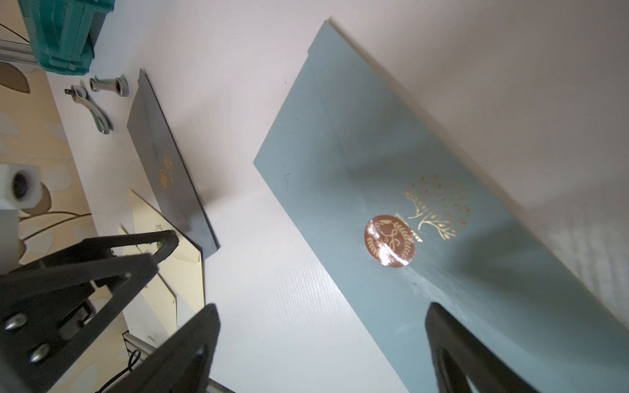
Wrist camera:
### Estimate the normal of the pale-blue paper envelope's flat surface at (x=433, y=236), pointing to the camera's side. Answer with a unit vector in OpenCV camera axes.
[-0.55, 0.21, -0.81]

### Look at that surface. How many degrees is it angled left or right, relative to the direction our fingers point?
33 degrees left.

